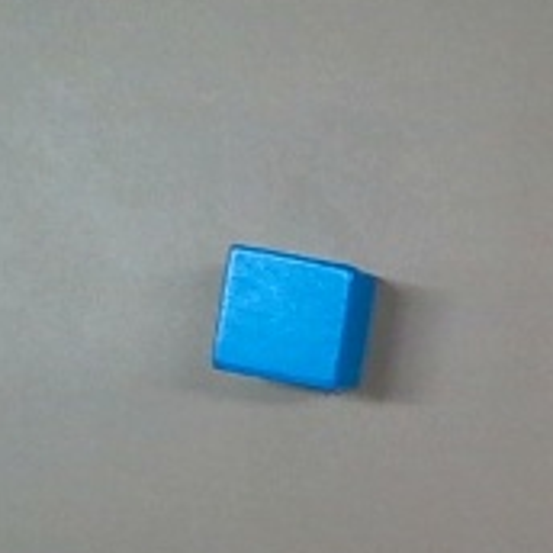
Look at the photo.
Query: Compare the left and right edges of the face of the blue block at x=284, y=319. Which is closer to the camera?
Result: the right edge
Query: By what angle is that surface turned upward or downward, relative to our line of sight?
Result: upward by 2°
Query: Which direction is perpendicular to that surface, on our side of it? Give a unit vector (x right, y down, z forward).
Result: (-0.24, -0.07, -0.97)
